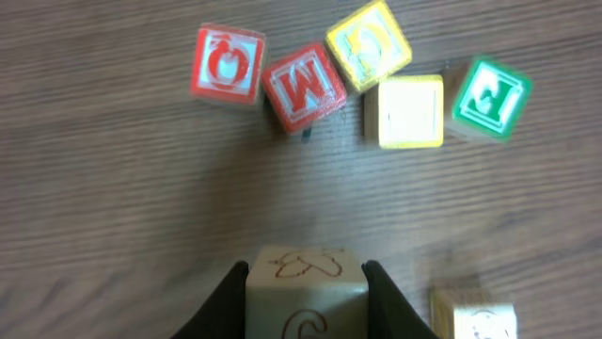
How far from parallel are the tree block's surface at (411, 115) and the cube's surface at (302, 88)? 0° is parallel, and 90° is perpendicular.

0°

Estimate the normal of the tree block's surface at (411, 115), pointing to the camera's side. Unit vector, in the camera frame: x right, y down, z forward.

x=0.01, y=0.12, z=-0.99

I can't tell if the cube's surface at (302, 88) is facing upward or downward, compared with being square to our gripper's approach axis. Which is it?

Up

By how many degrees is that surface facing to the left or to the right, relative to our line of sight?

Right by 1°

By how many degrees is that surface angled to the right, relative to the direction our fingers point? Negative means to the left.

1

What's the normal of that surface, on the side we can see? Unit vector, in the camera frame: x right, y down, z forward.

x=0.01, y=0.13, z=-0.99

